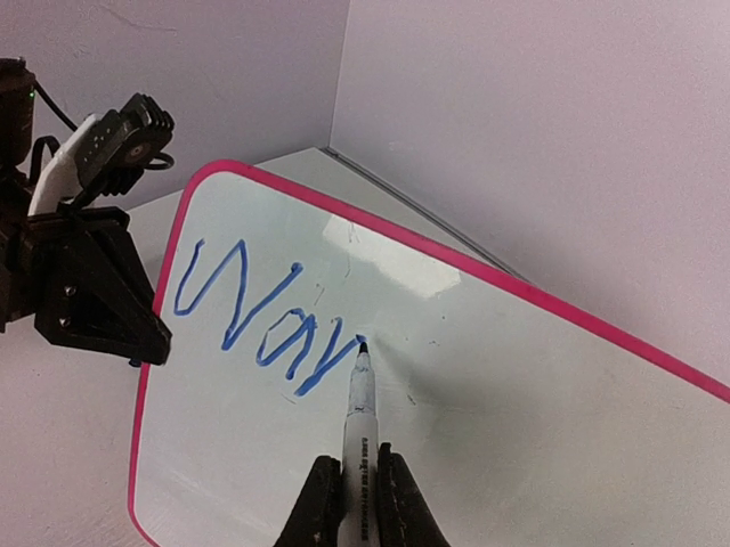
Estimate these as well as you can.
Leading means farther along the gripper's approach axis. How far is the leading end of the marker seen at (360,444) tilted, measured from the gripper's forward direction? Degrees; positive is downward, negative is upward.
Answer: 9
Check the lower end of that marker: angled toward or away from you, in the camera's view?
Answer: Toward
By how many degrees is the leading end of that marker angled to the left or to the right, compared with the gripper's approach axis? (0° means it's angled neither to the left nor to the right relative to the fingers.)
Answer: 2° right
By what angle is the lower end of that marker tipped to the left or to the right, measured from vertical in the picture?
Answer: 2° left
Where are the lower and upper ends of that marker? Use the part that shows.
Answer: (356,546) and (364,342)
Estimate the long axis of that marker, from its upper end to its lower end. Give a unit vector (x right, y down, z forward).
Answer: [-0.02, 0.30, -0.95]
